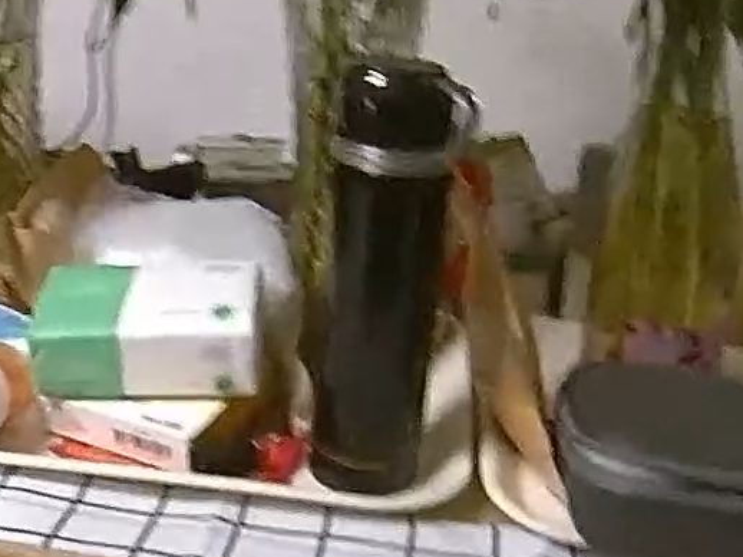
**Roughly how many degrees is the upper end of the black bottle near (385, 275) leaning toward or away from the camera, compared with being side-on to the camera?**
toward the camera by 22 degrees

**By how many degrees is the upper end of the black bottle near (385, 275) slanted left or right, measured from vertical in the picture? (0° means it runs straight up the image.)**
right by 6 degrees

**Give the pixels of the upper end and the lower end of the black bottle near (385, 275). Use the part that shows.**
(405, 59) and (358, 491)

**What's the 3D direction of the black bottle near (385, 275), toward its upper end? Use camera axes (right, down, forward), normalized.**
[0.11, -0.93, -0.36]

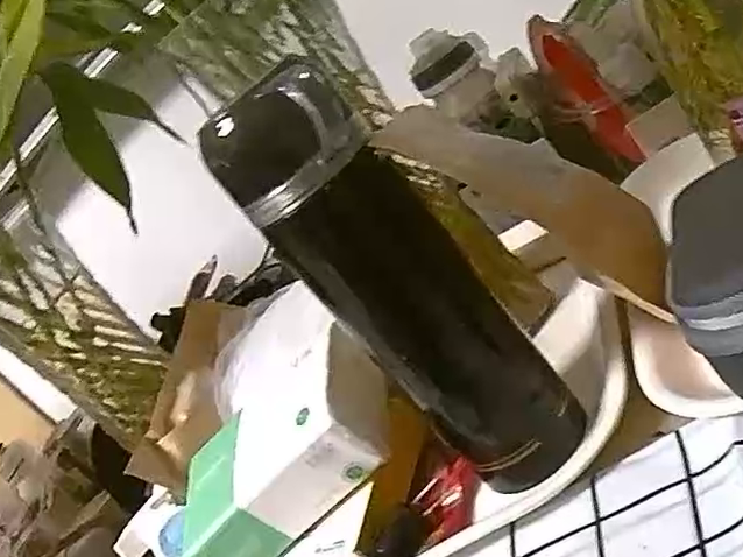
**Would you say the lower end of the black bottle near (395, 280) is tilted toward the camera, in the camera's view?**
no

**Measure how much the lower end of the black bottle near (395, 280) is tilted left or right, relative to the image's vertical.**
right by 39 degrees

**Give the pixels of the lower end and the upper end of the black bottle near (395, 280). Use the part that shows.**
(555, 471) and (243, 91)

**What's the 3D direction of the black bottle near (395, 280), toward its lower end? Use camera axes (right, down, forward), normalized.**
[0.62, 0.72, 0.33]

